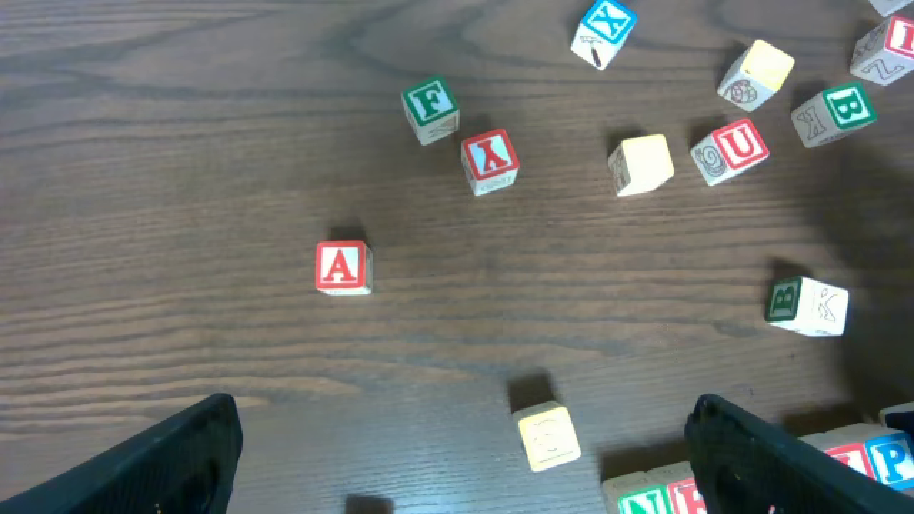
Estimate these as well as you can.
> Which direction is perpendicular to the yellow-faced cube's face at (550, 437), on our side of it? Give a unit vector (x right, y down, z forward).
(0.01, -0.18, -0.98)
